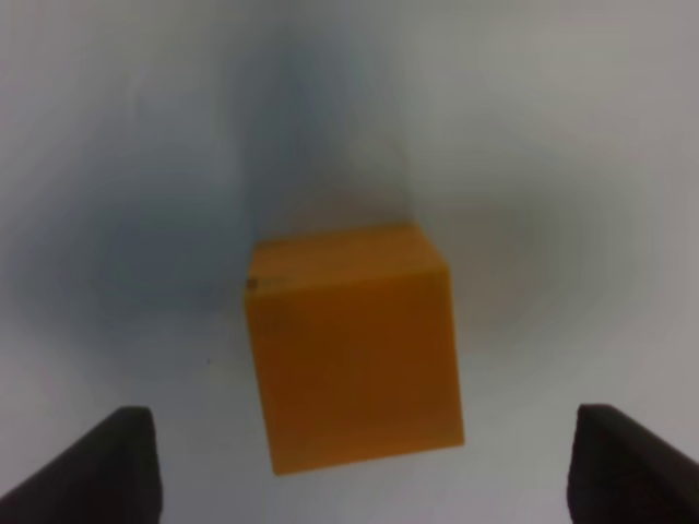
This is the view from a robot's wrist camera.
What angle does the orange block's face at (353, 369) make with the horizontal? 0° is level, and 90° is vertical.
3°

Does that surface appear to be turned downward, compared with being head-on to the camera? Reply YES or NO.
YES

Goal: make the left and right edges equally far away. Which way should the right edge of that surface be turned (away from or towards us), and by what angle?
Turn it 6° towards us

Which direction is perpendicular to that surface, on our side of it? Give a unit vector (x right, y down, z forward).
[0.09, 0.22, -0.97]

